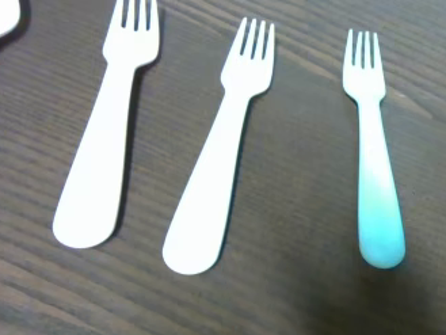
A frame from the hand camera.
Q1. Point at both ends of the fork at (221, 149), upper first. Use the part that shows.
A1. (259, 19) and (185, 274)

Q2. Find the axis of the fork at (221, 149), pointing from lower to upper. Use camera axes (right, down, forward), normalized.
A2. (0.23, -0.77, 0.60)

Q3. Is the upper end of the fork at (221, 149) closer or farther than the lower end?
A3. Farther.

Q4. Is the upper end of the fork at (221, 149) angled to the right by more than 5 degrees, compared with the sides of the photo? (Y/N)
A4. Y

